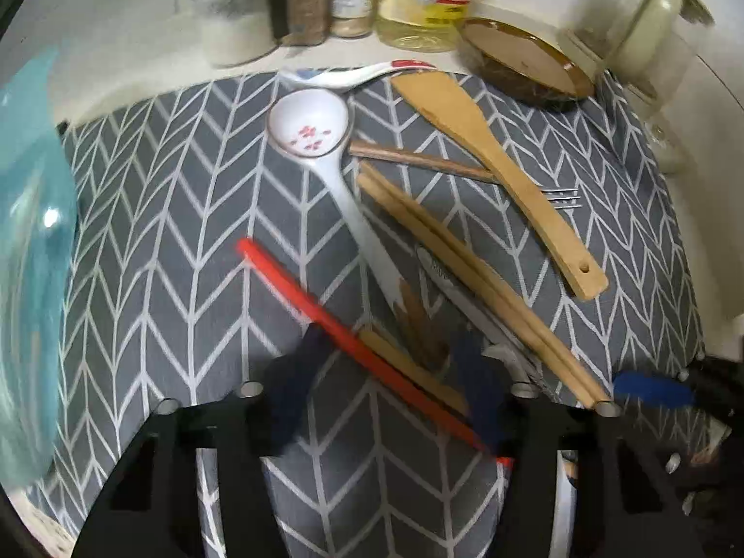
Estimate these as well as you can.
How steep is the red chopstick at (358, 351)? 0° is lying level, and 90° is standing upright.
0°
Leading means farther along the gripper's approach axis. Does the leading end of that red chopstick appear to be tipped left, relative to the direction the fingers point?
yes
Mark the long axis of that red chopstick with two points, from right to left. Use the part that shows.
(486, 448) and (241, 238)
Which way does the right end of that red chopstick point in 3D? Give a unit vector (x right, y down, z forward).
(0.76, 0.63, -0.16)
